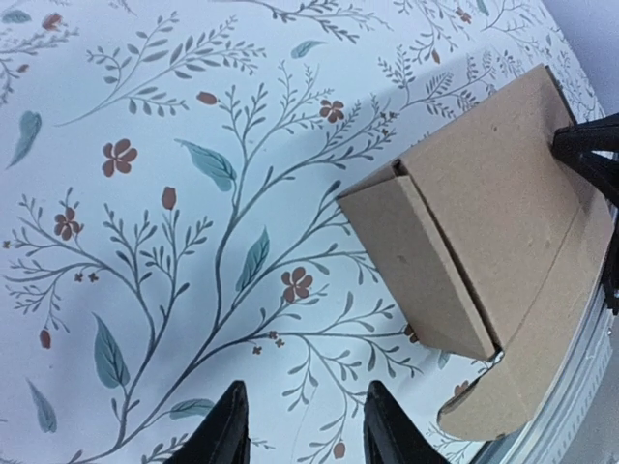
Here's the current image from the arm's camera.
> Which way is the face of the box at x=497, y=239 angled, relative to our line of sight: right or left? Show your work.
Normal (right, down, forward): x=0.34, y=-0.14, z=-0.93
Result: right
